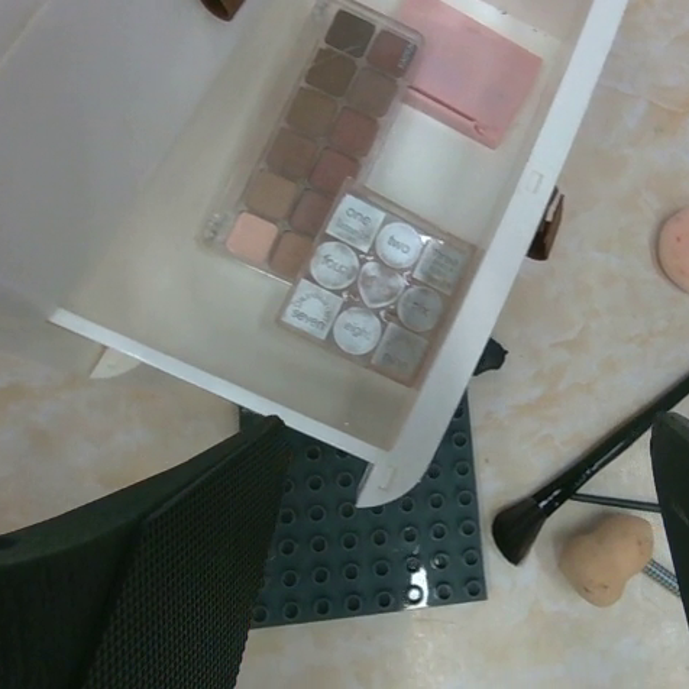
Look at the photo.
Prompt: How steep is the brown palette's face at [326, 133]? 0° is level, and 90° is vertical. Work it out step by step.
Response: Normal (right, down, forward): x=-0.06, y=-0.05, z=-1.00
Up: x=-0.07, y=-0.18, z=-0.98
Result: 8°.

